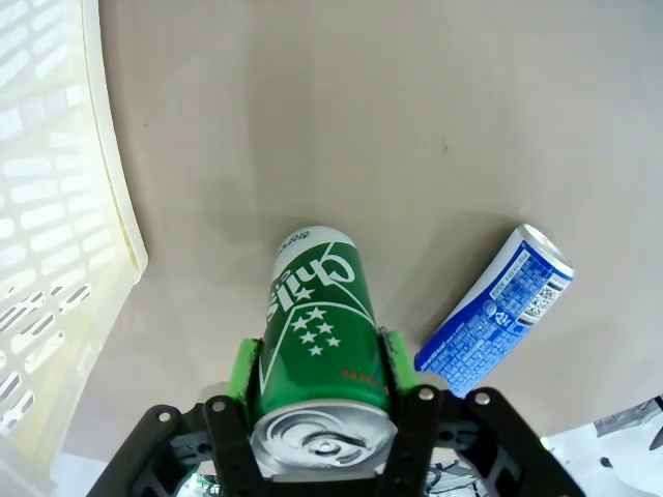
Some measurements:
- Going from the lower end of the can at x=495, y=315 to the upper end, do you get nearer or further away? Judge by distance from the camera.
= Nearer.
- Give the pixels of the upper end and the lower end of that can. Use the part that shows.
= x=553, y=242 and x=432, y=383
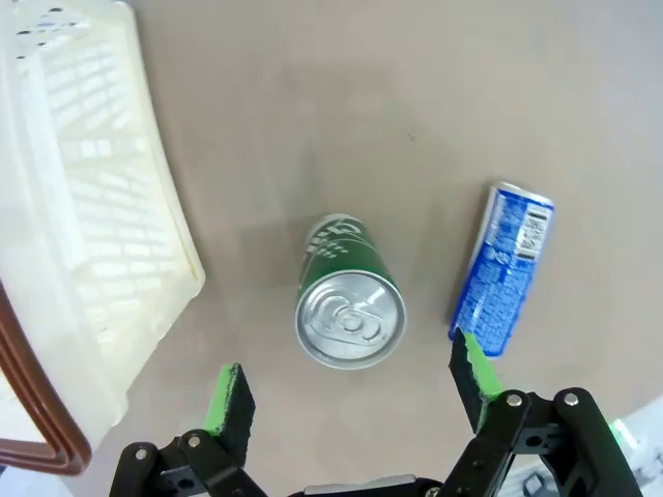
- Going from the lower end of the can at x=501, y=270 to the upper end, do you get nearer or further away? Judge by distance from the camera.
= Nearer.
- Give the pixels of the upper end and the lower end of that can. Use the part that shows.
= x=524, y=187 and x=473, y=351
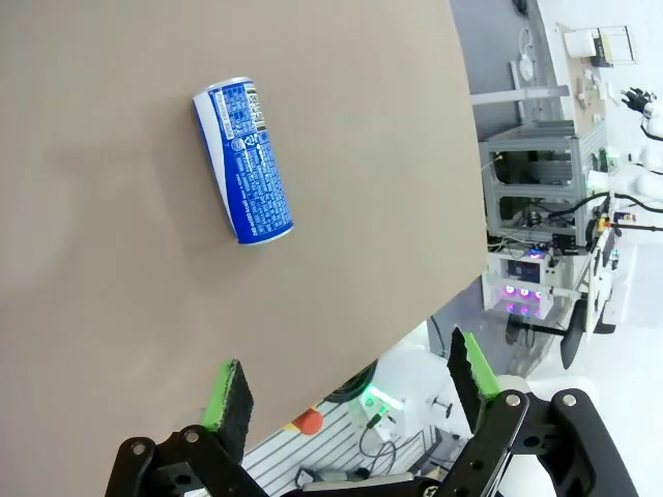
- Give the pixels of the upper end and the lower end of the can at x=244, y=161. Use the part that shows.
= x=223, y=81 and x=267, y=242
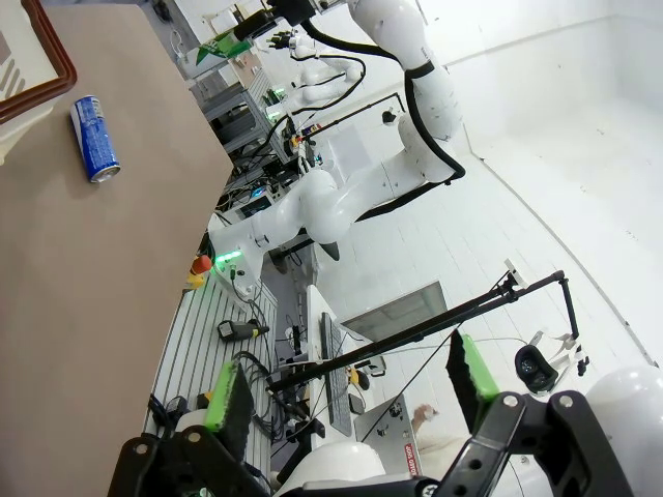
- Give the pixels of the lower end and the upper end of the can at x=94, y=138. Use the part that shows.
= x=107, y=179 and x=82, y=98
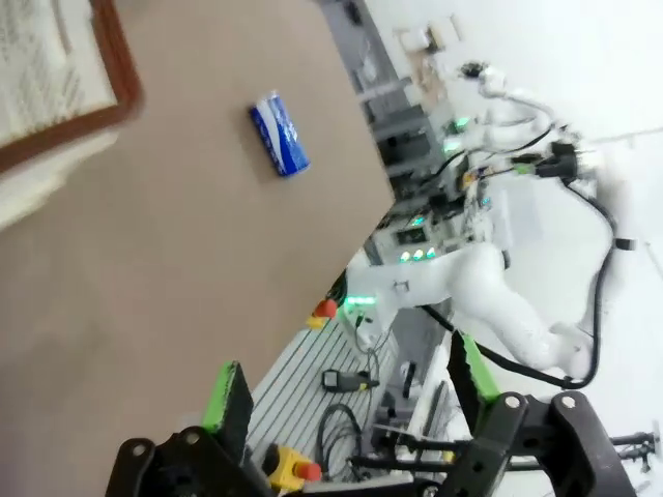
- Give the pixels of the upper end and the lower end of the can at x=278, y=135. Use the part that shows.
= x=261, y=97 and x=294, y=174
